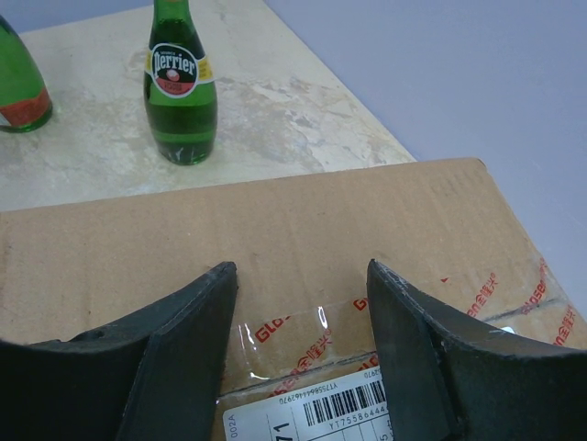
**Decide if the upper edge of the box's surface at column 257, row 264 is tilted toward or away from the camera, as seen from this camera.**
away

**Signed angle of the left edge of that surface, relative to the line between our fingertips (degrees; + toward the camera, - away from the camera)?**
10

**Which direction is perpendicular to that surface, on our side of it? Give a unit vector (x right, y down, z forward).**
x=0.15, y=-0.50, z=-0.85

